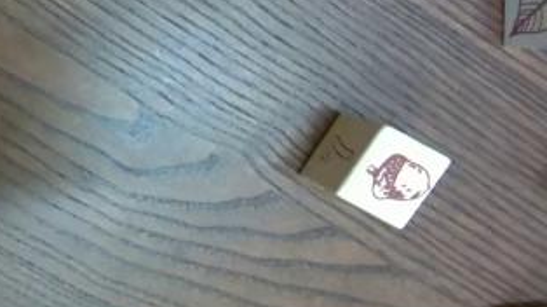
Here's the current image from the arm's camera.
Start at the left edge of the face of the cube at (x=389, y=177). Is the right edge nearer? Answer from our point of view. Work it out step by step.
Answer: Normal (right, down, forward): (0.37, 0.23, -0.90)
Result: no
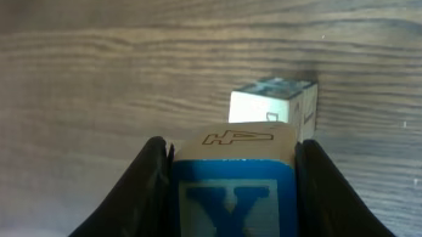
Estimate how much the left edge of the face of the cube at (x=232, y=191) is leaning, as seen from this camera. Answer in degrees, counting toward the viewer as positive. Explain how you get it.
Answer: Normal (right, down, forward): (-0.18, 0.22, -0.96)
Result: -8
